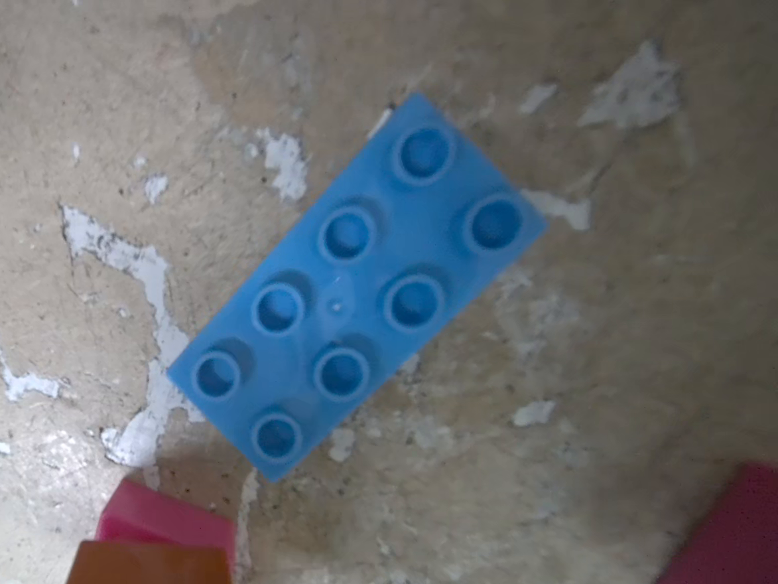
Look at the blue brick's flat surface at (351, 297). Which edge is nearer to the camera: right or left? Left
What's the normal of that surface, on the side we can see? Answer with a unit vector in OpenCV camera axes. (0.29, 0.01, -0.96)
